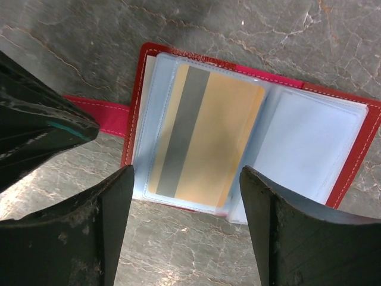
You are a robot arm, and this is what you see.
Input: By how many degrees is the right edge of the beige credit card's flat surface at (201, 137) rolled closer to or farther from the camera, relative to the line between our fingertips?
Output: 0°
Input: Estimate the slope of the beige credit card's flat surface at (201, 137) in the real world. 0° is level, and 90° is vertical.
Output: 1°
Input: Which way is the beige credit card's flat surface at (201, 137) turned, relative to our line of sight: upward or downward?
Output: down
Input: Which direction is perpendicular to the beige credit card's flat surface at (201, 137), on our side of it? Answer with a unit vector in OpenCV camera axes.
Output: (0.01, 0.29, -0.96)
